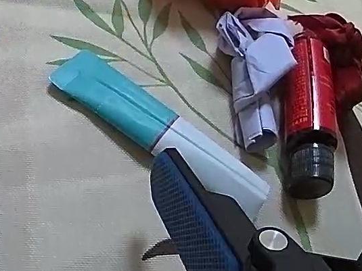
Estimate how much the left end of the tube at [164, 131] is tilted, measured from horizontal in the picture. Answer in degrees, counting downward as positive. -34
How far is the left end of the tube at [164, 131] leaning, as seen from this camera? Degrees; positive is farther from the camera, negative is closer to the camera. 10
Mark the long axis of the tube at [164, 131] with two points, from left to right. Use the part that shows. [59, 62] and [267, 201]
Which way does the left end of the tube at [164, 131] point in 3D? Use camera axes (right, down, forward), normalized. x=-0.83, y=-0.55, z=0.13
